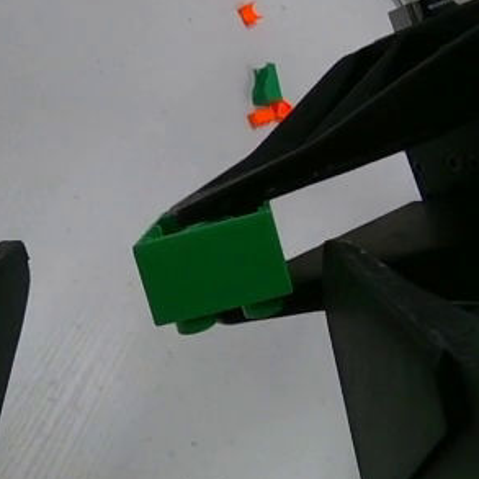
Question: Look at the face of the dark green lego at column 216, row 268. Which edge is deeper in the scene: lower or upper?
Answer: lower

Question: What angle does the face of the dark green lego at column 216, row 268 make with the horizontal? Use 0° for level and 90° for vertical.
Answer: 50°

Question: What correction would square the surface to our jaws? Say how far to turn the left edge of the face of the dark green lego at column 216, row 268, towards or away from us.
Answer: turn it towards us by 3°

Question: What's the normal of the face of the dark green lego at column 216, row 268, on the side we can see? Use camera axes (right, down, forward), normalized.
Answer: x=0.02, y=0.21, z=-0.98

